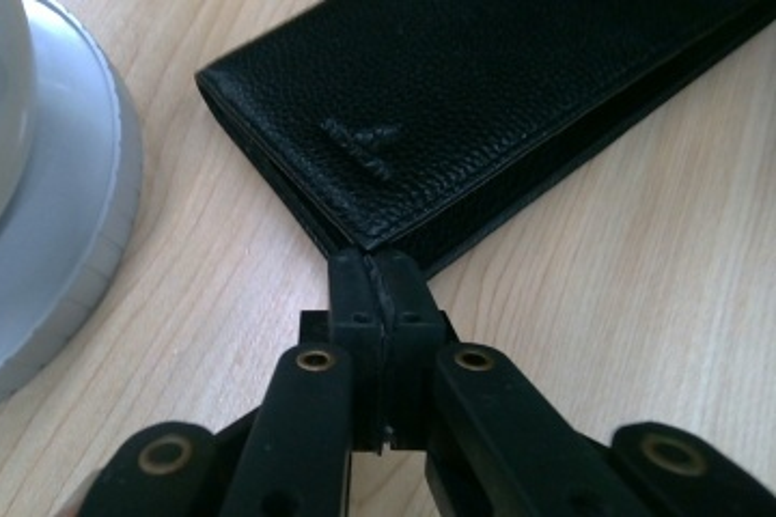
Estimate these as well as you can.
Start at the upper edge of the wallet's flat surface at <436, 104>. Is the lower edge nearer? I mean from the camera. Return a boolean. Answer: true
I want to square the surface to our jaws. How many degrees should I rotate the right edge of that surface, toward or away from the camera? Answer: turn it away from the camera by 3 degrees
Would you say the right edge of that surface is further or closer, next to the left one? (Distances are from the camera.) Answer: further
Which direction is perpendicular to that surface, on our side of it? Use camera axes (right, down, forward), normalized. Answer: (0.08, -0.39, -0.92)
